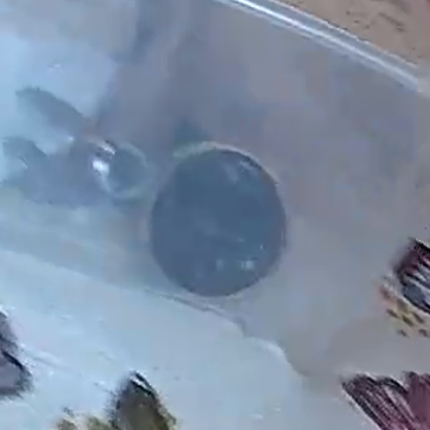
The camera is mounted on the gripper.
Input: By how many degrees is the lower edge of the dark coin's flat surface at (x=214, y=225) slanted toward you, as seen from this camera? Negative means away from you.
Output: -43
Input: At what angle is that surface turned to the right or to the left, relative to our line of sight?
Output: 3° right.
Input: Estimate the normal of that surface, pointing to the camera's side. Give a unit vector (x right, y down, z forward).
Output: (0.05, 0.67, -0.74)
